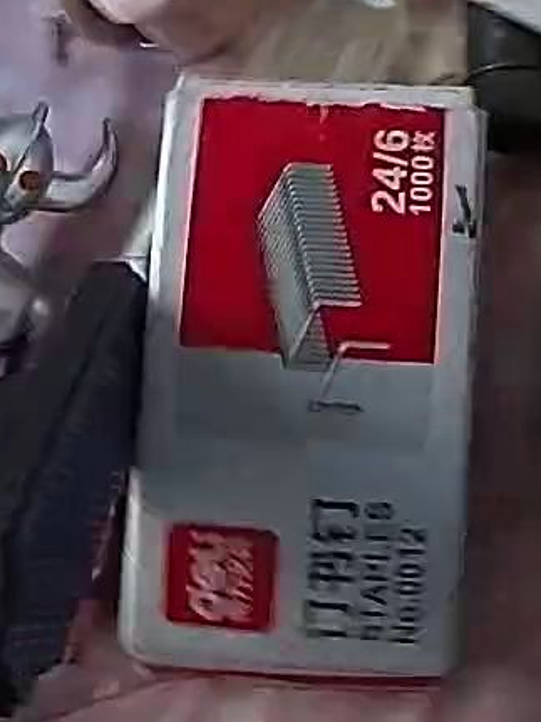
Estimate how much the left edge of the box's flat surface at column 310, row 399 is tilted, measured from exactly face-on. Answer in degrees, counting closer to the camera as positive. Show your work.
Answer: Normal (right, down, forward): [-0.12, 0.03, -0.99]
Result: -5
